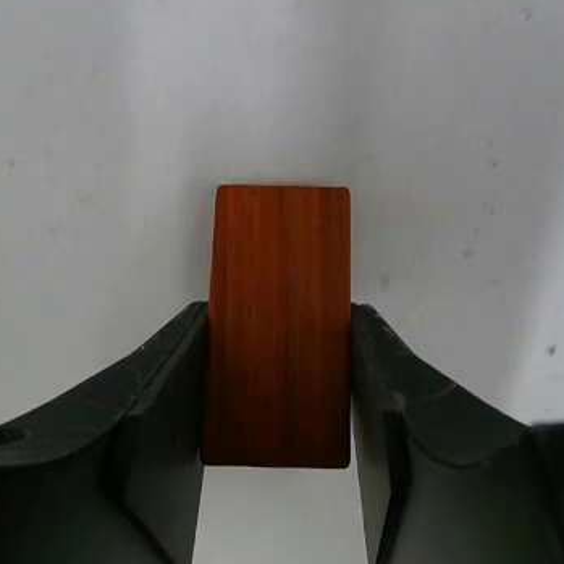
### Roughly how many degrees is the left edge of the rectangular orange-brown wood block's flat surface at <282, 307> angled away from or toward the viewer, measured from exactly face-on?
4 degrees away

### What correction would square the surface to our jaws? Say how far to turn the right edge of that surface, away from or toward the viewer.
turn it 2 degrees away from the viewer

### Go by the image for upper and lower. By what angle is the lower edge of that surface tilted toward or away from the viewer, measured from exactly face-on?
12 degrees toward

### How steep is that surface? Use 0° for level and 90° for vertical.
45 degrees

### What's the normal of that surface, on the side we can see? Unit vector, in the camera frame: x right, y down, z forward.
x=-0.07, y=-0.24, z=-0.97

